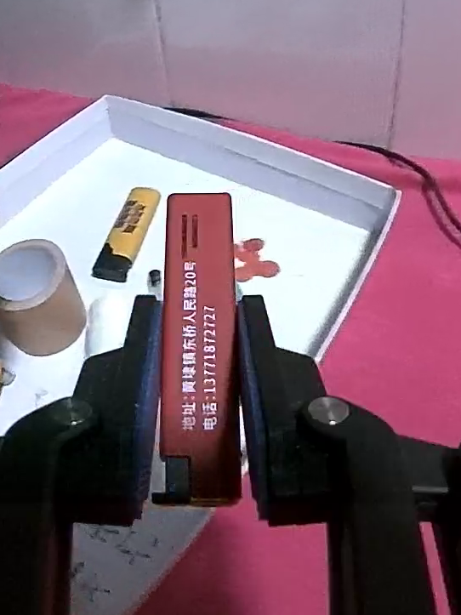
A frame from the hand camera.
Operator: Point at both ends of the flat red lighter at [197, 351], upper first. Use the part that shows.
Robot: [199, 192] and [196, 507]
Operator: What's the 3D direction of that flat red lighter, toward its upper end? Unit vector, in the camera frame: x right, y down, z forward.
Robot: [-0.02, -0.90, 0.43]
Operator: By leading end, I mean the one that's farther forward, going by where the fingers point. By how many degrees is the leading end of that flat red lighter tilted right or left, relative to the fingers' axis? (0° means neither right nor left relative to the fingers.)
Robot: 1 degree right
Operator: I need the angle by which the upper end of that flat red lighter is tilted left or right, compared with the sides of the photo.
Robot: 1 degree right
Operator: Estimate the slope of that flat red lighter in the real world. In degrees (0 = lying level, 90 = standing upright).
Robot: 10 degrees
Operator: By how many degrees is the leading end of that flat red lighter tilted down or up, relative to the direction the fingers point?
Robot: 35 degrees up
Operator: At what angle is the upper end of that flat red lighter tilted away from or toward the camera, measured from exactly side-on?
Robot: 23 degrees away
